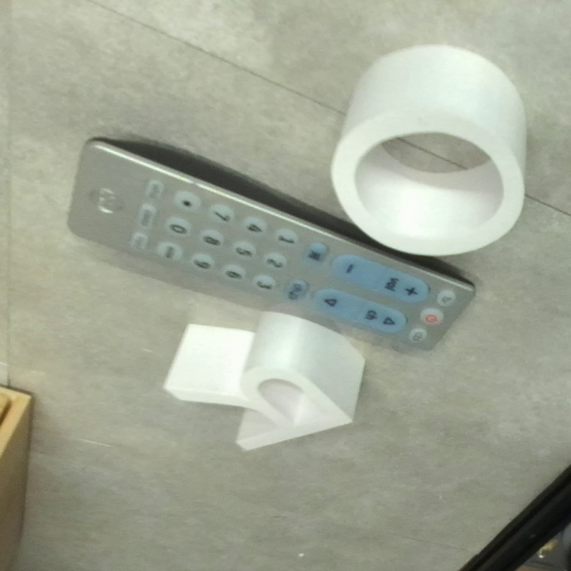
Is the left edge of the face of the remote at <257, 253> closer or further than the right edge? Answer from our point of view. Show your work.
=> Normal (right, down, forward): [-0.14, 0.69, -0.71]
Result: further
